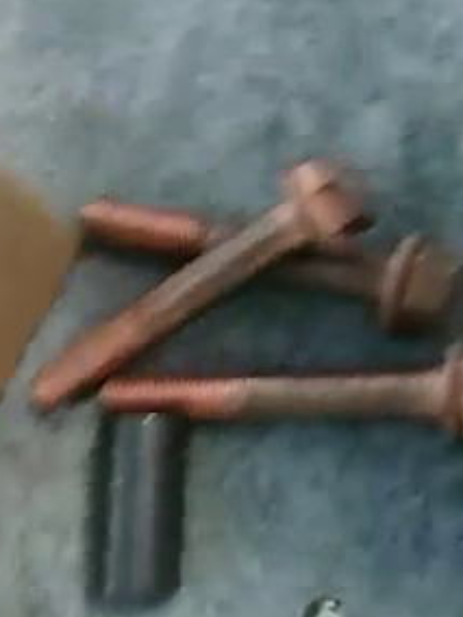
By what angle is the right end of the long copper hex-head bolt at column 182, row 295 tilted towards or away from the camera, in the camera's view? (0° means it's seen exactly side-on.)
Towards by 21 deg.
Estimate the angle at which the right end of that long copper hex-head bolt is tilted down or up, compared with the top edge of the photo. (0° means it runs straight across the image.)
Up by 34 deg.
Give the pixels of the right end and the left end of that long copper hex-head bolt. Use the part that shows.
column 348, row 183 and column 30, row 398
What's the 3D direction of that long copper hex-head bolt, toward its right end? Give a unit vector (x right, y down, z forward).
[0.80, -0.51, -0.31]
